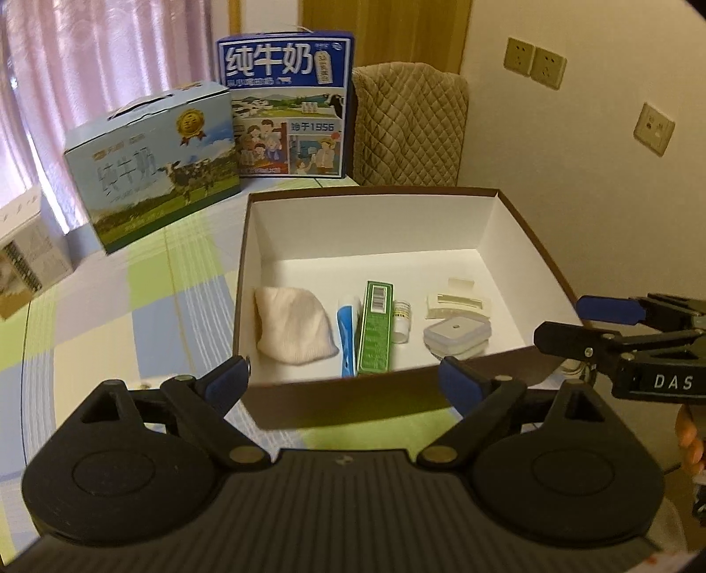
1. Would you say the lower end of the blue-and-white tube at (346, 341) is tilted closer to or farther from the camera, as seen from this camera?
closer
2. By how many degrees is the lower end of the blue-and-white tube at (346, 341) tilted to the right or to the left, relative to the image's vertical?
right by 5 deg
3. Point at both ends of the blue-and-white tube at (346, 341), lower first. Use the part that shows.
(350, 376) and (343, 306)
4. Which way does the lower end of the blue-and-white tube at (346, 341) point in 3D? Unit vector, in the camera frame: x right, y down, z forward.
[0.10, 0.88, -0.46]
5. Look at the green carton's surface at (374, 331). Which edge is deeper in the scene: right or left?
right
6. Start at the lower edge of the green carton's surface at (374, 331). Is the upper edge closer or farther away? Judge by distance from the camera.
farther away
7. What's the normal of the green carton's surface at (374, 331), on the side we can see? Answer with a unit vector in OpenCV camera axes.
[0.08, -0.64, -0.76]
